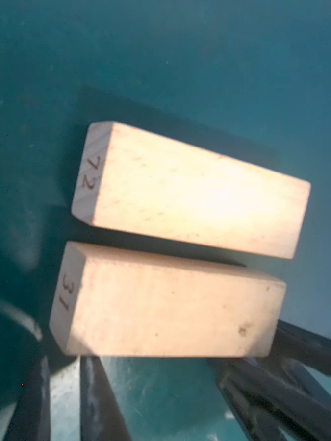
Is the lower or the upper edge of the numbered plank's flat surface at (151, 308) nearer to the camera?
The upper edge
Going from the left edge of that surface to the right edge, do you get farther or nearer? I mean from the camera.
Farther
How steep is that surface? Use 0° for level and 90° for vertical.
3°
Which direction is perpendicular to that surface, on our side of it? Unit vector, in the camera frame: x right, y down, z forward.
(0.56, 0.23, -0.80)
